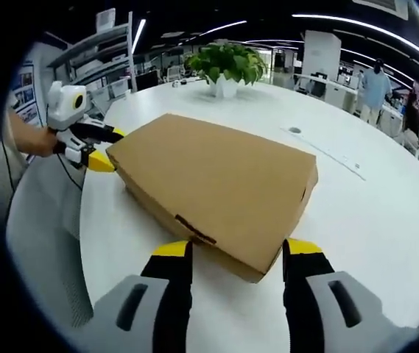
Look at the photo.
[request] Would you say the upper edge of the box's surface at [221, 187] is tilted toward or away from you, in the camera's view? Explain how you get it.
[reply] Normal (right, down, forward): [-0.14, -0.72, -0.68]
Result: away
